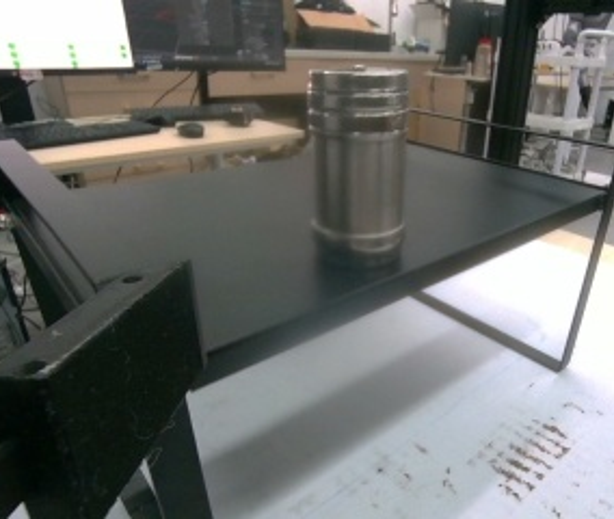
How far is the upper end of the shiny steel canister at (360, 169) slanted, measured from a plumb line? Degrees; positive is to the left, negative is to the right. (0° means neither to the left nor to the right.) 0
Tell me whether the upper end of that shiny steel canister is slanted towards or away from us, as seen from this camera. towards us
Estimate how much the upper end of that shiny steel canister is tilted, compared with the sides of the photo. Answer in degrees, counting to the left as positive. -1
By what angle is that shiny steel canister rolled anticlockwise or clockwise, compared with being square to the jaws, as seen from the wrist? 2 degrees clockwise
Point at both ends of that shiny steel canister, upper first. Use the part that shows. (361, 65) and (359, 265)
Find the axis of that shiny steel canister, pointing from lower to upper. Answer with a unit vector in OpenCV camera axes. x=-0.04, y=-0.91, z=-0.42
